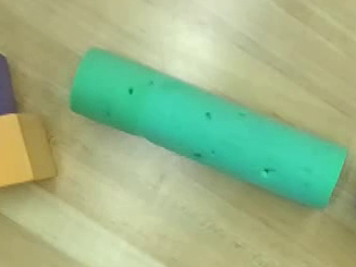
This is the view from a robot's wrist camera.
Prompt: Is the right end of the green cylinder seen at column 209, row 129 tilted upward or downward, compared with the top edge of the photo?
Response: Down.

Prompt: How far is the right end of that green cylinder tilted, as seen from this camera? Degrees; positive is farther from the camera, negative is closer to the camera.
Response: -10

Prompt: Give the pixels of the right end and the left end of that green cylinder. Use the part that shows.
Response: column 335, row 184 and column 76, row 71

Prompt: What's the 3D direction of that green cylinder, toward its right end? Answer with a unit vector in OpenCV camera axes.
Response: x=0.90, y=0.38, z=-0.21

